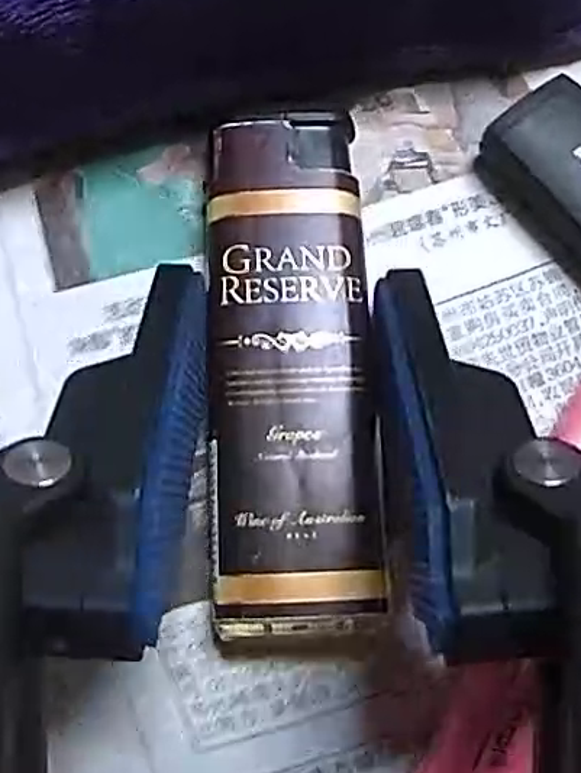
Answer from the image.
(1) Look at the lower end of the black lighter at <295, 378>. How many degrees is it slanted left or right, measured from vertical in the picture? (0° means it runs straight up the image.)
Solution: right by 1°
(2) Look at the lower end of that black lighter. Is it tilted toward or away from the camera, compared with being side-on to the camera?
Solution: toward the camera
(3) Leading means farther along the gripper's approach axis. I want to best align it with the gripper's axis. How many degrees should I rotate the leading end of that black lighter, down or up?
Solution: turn it down by 40°
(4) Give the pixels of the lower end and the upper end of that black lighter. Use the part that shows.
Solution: <298, 644> and <292, 110>
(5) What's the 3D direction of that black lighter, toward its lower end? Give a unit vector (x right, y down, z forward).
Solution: [0.01, 0.97, -0.24]
